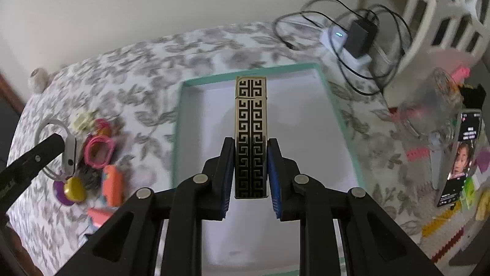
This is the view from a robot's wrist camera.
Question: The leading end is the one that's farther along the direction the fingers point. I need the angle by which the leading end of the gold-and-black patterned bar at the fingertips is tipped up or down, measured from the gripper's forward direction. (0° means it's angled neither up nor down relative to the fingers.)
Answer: up by 59°

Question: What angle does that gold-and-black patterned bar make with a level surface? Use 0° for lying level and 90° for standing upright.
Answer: 21°

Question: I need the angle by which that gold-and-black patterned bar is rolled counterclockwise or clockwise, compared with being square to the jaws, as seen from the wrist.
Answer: clockwise by 2°

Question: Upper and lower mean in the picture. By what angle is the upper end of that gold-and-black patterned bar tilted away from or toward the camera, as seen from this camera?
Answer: away from the camera by 3°

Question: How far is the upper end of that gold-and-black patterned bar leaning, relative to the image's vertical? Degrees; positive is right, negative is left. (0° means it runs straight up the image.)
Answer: 1

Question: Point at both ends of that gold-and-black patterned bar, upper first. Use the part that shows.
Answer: x=252, y=76 and x=249, y=198

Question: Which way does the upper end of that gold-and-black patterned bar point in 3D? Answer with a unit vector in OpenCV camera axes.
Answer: [0.03, -1.00, 0.05]

